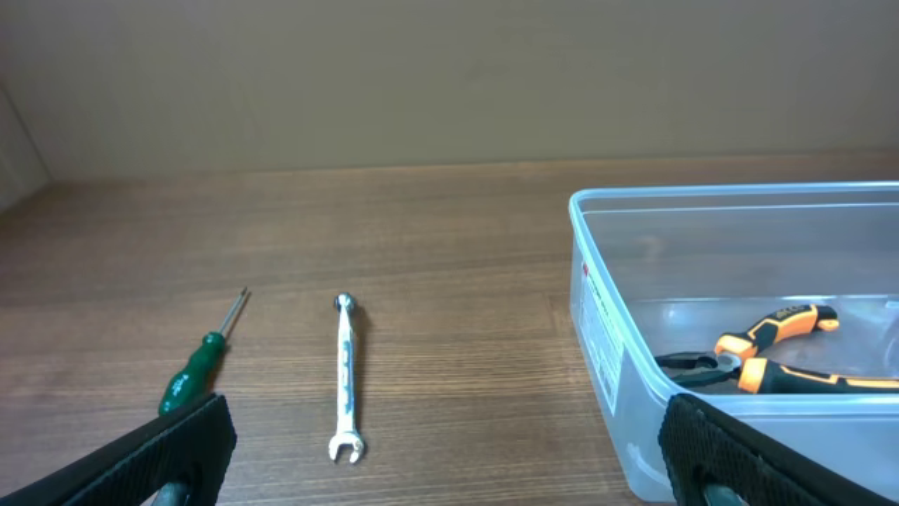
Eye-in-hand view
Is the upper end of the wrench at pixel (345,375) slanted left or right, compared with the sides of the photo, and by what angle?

0 deg

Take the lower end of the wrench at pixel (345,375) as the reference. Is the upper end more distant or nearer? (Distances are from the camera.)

more distant

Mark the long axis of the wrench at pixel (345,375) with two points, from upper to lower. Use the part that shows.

(345,293) and (346,464)

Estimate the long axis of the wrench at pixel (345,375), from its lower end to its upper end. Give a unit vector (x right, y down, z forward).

(-0.16, -0.68, 0.71)

